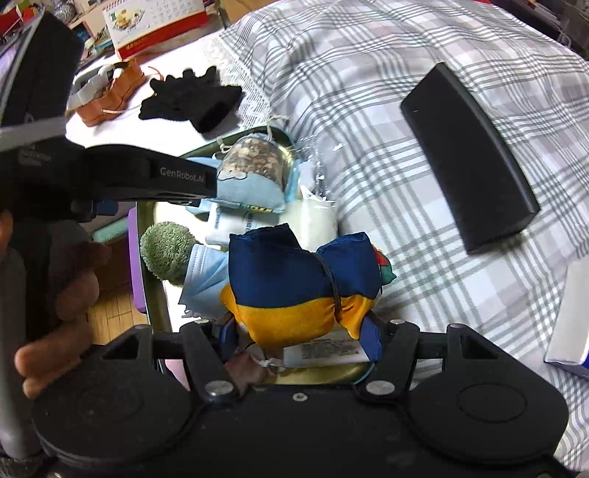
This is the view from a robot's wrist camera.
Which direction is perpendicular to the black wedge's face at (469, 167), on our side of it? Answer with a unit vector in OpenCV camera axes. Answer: [-0.92, 0.05, -0.40]
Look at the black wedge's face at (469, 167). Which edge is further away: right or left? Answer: Left.
